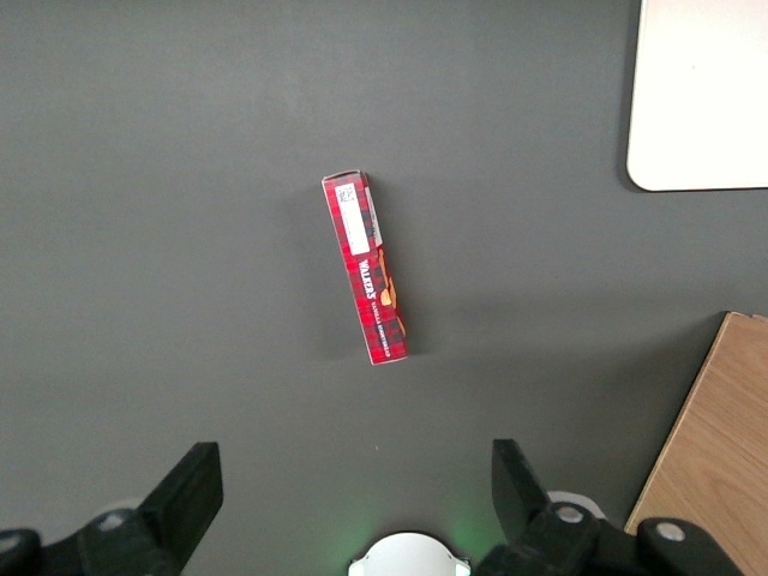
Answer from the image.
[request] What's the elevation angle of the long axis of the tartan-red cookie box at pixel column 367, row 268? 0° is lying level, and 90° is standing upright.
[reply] 1°.
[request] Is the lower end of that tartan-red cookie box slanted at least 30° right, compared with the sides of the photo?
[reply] Nope.
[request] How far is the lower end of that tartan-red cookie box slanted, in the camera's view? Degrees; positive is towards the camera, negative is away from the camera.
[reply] -10
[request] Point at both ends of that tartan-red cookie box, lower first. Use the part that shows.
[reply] column 392, row 360 and column 341, row 173
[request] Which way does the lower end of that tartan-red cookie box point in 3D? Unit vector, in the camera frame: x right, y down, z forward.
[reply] x=0.25, y=0.94, z=0.21
